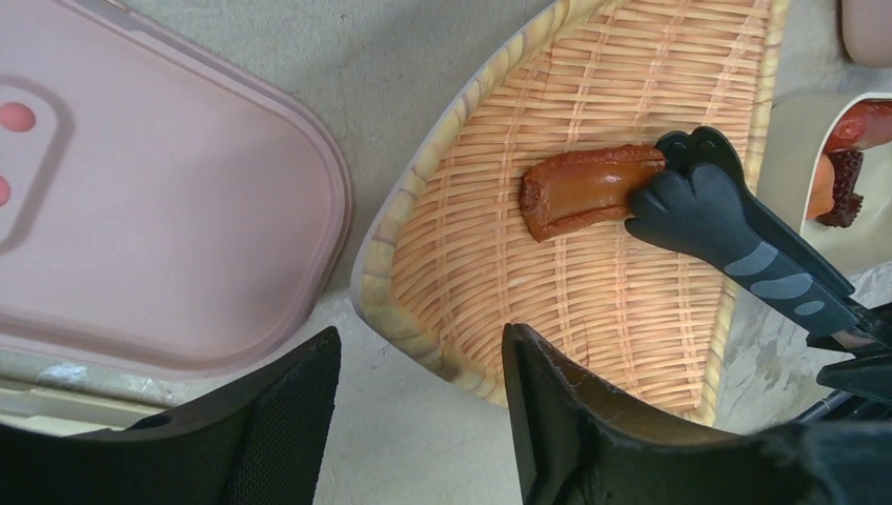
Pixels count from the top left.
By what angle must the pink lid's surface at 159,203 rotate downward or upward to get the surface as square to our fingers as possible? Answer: Turn it 32 degrees down.
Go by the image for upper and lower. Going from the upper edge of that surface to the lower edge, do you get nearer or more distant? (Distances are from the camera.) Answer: More distant.
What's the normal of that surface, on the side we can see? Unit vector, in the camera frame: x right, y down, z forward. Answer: x=0.44, y=0.24, z=-0.87
